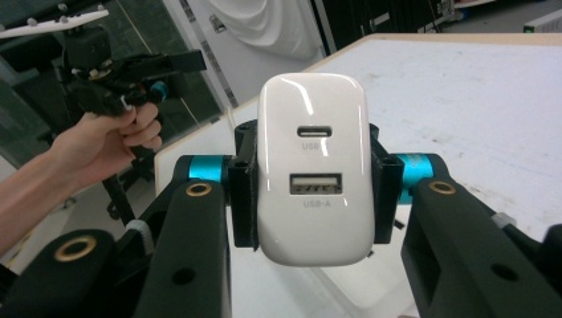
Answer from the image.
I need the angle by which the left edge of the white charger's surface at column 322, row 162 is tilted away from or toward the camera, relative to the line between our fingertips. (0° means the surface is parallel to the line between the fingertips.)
away from the camera by 2 degrees
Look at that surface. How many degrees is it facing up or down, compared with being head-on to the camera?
up by 8 degrees
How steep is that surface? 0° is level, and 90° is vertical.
52 degrees
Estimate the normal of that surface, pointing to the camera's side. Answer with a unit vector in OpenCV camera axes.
[-0.02, -0.15, -0.99]
